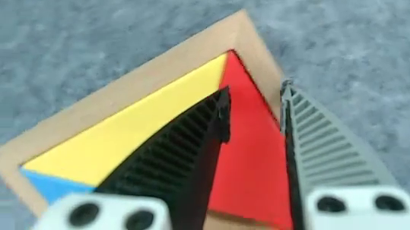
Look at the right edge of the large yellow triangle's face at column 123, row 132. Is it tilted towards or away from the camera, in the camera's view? Towards
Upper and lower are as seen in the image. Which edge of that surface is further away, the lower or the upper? Lower
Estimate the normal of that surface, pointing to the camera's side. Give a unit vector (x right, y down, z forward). (-0.09, 0.46, -0.88)
